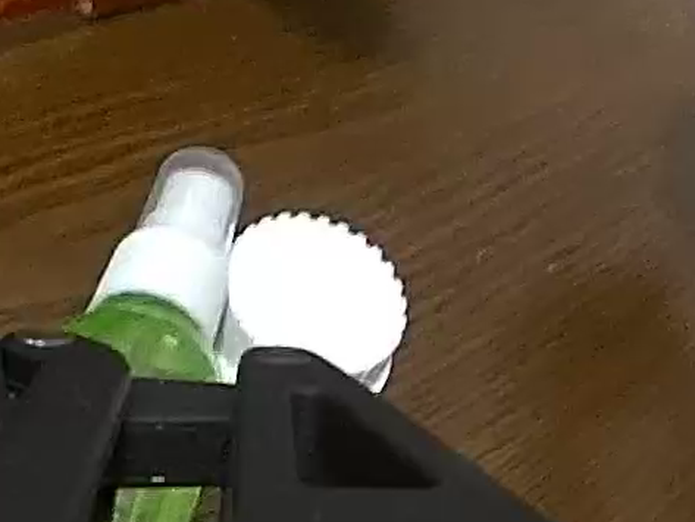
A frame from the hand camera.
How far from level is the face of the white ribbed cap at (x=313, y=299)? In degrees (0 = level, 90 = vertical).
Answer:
3°
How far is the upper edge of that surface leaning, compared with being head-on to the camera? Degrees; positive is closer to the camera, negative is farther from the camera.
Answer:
-39
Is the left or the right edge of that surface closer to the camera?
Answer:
left
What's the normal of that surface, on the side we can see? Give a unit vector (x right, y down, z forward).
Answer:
(0.39, -0.61, -0.69)
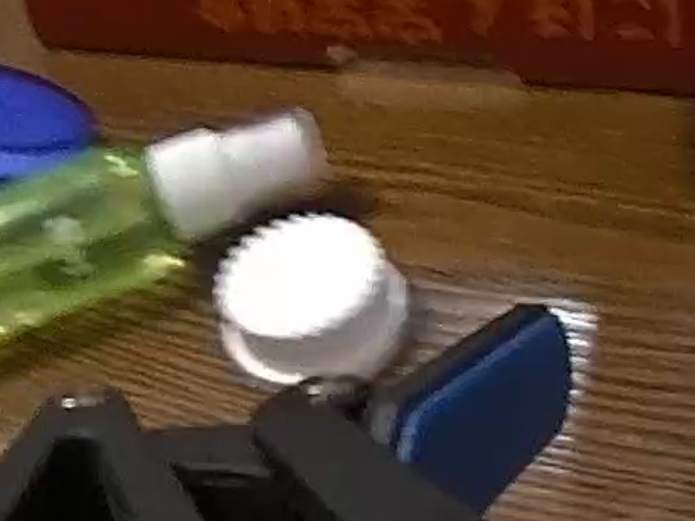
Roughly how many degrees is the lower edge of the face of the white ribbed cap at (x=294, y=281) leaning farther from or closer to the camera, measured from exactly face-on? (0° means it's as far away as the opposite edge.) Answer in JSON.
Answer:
{"direction": "closer", "degrees": 48}
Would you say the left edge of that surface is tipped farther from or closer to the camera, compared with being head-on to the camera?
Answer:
farther
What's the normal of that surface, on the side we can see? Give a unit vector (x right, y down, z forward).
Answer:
(-0.29, -0.71, -0.64)
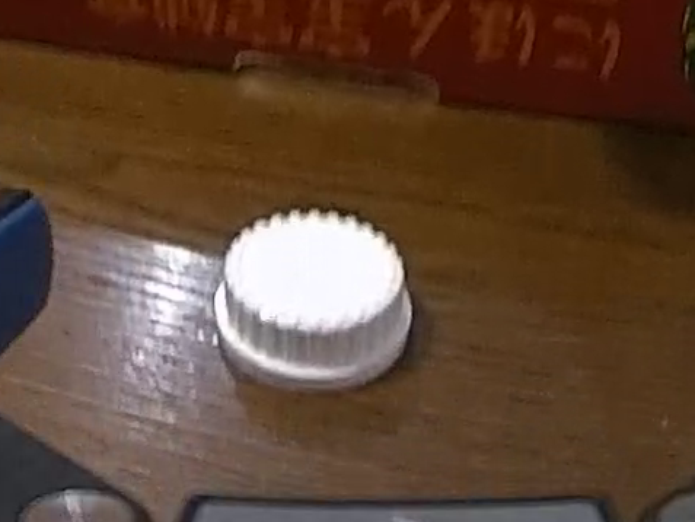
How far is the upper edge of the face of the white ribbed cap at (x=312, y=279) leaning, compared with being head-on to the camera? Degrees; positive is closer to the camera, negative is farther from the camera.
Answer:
-47
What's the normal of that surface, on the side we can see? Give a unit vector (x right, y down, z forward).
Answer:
(0.02, -0.75, -0.67)
